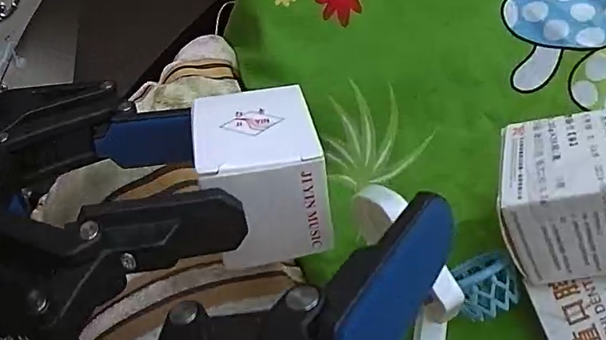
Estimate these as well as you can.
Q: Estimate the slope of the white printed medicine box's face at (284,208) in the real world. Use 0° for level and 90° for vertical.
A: 70°
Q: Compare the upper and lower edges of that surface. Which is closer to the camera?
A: the upper edge
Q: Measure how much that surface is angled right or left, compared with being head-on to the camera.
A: 14° right
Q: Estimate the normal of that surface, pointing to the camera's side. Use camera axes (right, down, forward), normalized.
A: [0.21, 0.56, -0.80]
